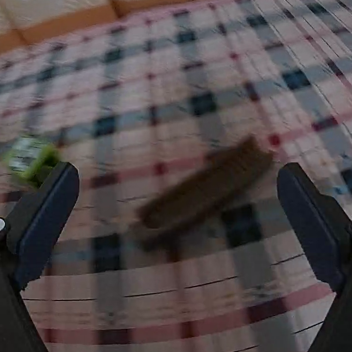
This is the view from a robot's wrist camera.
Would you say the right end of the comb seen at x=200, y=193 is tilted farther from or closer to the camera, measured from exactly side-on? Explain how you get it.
Ends: right x=267, y=145; left x=130, y=236
Axis, left to right (right, down, forward): (0.84, -0.53, 0.15)
Result: Farther from the camera
